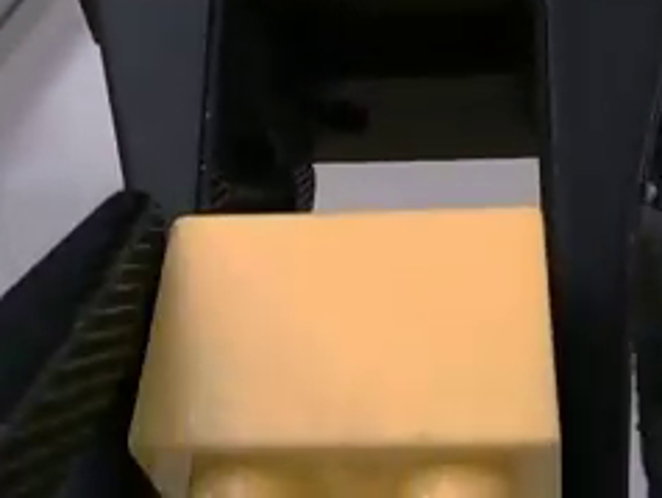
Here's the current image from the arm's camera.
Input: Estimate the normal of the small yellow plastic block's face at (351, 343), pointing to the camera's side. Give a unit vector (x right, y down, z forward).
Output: (-0.14, -0.38, -0.92)
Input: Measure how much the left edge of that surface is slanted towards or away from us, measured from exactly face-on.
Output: 8 deg away from us
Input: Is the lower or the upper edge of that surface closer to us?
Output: the lower edge
